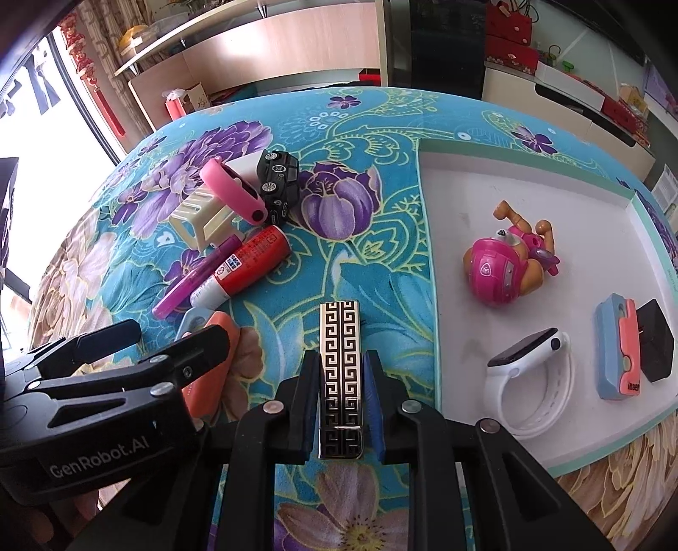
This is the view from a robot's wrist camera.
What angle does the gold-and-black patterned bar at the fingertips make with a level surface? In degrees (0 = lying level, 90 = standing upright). 0 deg
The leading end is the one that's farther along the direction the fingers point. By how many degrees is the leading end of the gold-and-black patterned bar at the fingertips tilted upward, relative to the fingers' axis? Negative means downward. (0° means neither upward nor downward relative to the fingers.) 48
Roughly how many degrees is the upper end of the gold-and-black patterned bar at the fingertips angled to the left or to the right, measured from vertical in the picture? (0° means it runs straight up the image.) 1 deg to the left
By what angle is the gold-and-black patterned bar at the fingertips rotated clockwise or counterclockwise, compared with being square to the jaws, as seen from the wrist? 1 deg counterclockwise
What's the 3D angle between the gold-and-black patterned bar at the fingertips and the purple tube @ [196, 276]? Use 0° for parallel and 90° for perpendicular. 47 deg
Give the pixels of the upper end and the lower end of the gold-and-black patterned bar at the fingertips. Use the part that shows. [339, 301] and [342, 459]
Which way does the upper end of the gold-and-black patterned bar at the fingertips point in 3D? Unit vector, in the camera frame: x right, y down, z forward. x=-0.02, y=-0.86, z=0.51
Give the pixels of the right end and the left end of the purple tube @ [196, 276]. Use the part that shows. [239, 238] and [156, 317]
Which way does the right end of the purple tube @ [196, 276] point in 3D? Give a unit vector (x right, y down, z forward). x=0.72, y=-0.65, z=0.26
